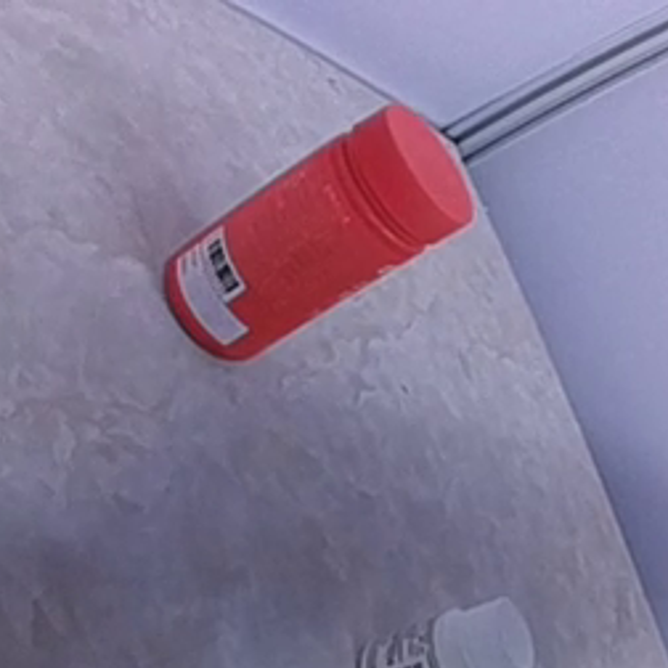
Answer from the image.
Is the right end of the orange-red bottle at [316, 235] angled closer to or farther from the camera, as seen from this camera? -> closer to the camera
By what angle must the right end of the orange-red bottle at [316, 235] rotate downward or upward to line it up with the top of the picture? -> turn it 33° downward
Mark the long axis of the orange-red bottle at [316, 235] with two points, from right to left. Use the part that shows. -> [455, 149] and [182, 328]
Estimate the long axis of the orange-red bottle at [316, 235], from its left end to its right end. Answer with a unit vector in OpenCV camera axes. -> x=0.78, y=-0.48, z=-0.41
